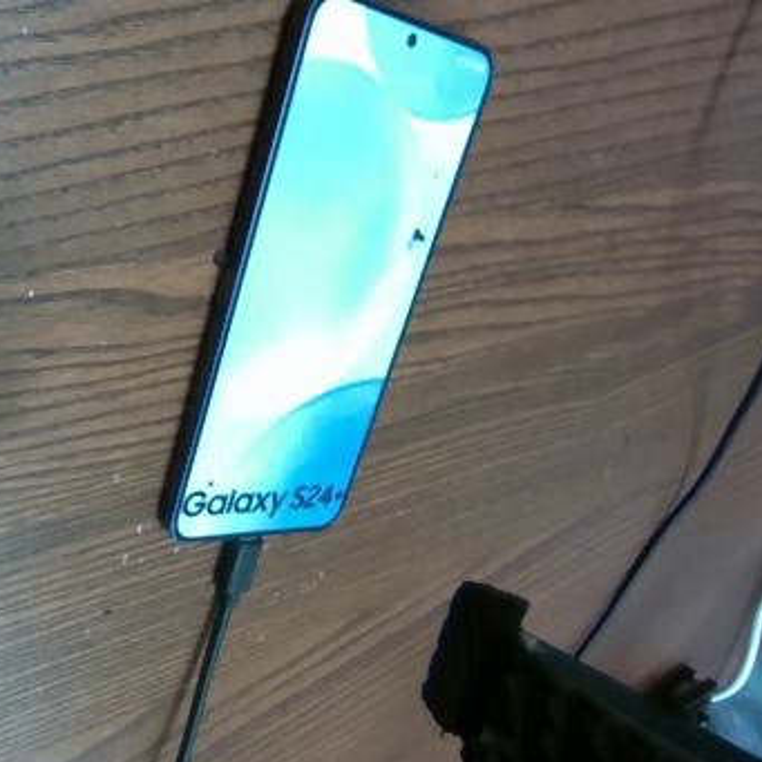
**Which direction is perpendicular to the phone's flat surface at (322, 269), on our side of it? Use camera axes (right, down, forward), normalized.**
[0.72, 0.35, -0.60]

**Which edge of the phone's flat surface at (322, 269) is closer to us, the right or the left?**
left

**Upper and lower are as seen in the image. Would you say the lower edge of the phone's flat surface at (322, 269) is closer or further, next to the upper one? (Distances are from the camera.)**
further

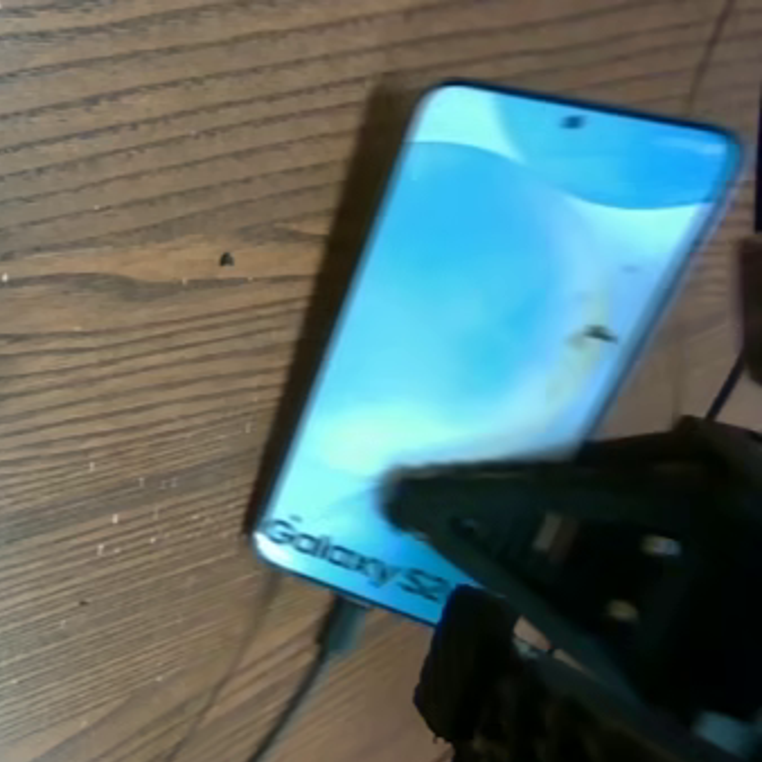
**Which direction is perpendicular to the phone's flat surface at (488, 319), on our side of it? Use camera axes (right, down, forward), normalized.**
[0.13, 0.32, -0.94]

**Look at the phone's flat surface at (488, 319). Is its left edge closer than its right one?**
yes

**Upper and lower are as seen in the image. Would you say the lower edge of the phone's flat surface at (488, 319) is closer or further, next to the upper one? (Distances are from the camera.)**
further

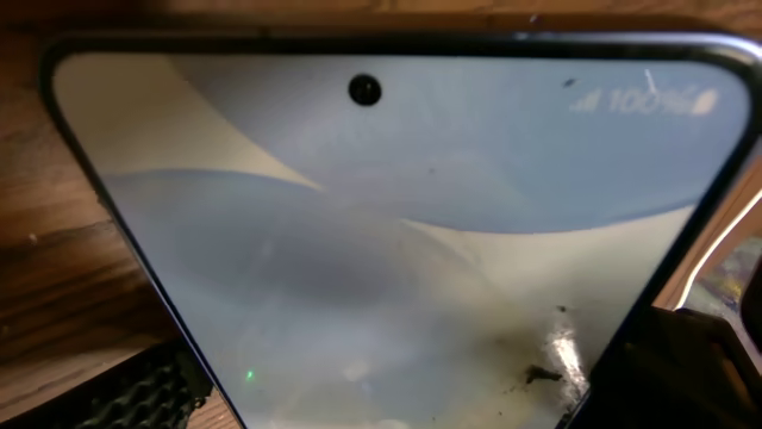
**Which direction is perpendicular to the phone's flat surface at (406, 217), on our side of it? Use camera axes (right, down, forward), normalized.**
[-0.10, 0.56, -0.82]

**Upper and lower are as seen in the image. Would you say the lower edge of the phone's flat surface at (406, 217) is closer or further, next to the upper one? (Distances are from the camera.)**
further

